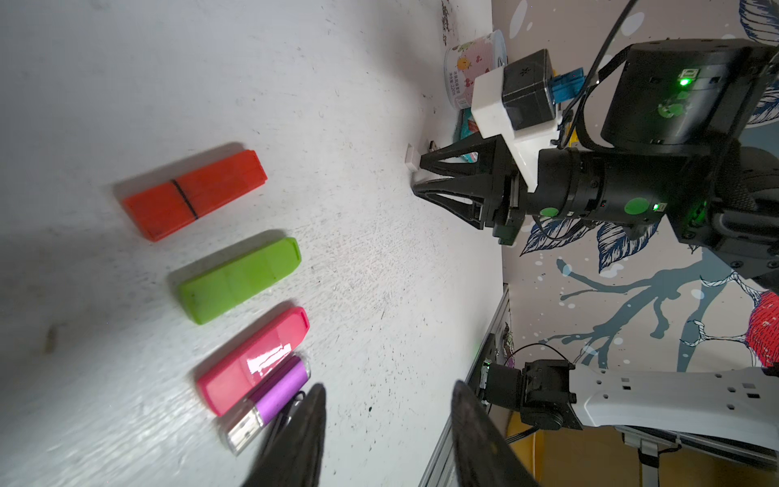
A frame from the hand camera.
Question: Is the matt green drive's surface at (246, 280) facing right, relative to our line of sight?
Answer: Yep.

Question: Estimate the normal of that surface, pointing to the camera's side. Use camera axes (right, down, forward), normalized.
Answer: x=0.83, y=0.01, z=-0.56

